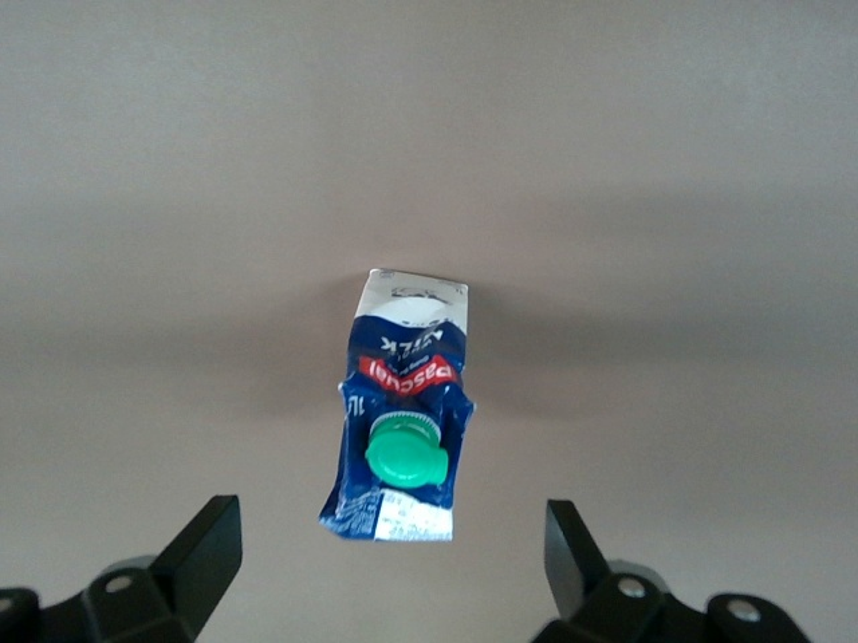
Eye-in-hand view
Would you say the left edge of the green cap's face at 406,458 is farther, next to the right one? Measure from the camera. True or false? true
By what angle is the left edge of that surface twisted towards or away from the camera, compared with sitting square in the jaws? 10° away
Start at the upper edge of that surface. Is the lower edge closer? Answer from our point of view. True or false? false
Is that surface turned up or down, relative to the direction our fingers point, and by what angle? 16° down
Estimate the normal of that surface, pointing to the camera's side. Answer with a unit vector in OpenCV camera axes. x=-0.16, y=0.37, z=-0.91
